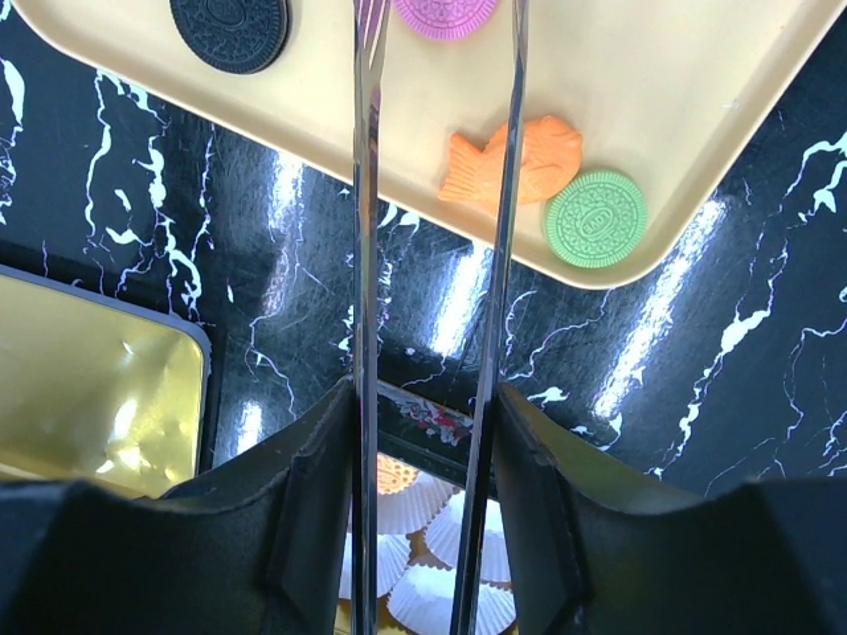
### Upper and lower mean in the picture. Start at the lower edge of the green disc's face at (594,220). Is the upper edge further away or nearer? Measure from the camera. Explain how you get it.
Normal (right, down, forward): x=-0.14, y=0.44, z=-0.89
Result: Nearer.

